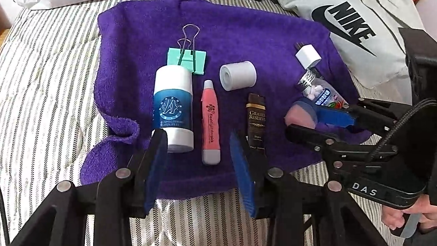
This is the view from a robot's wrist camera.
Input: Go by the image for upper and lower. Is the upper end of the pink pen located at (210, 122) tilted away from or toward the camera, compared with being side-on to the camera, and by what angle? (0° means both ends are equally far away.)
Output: Away from the camera by 20 deg
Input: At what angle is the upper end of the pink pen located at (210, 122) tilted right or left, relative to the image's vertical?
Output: Left by 3 deg
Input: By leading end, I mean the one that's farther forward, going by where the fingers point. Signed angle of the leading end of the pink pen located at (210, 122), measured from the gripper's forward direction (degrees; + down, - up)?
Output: -44
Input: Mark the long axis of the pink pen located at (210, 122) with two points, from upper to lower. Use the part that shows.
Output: (208, 80) and (212, 164)
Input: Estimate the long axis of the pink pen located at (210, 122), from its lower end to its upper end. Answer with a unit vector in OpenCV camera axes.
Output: [-0.06, -0.94, 0.33]
